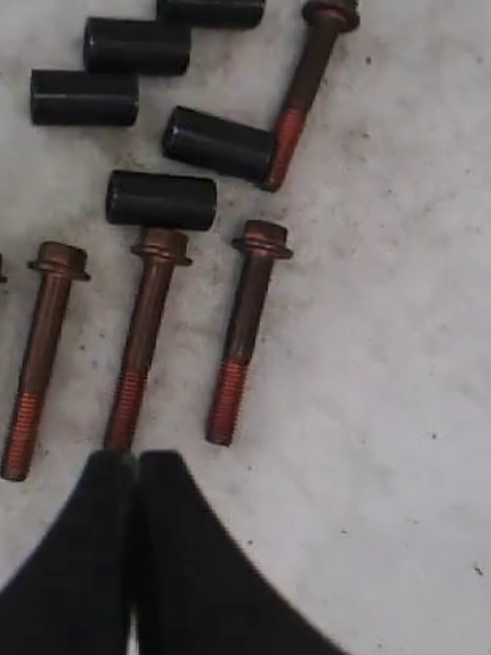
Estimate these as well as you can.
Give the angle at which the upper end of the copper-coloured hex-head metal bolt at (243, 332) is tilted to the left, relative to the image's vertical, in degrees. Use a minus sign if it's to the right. -13
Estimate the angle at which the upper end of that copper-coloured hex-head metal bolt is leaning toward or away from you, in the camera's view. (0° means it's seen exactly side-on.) 3° away
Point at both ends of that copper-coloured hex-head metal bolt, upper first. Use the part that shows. (269, 222) and (217, 444)
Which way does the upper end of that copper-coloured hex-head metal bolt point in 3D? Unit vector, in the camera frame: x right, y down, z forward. (0.23, -0.97, 0.06)
